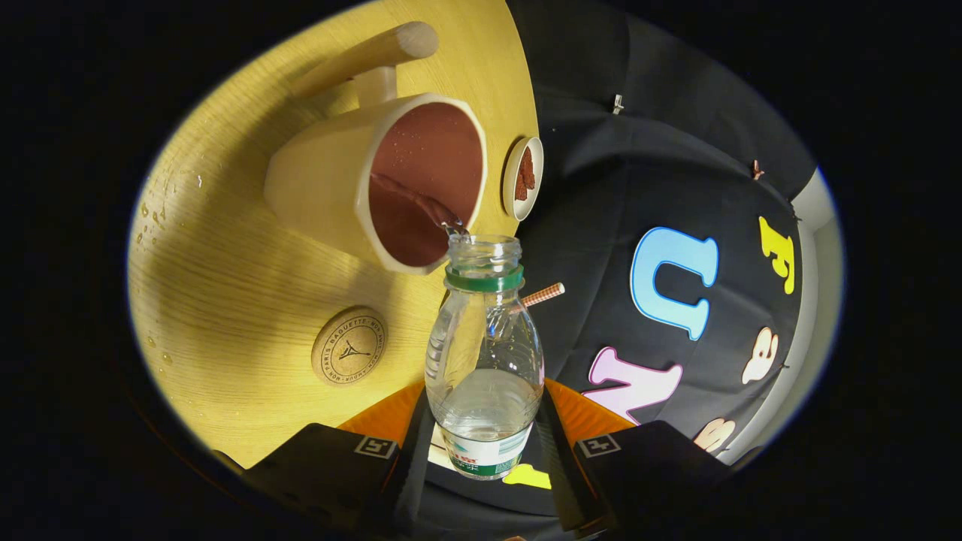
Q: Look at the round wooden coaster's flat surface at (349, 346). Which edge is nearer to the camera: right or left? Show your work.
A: Normal (right, down, forward): x=0.91, y=0.21, z=-0.35
Result: The left edge.
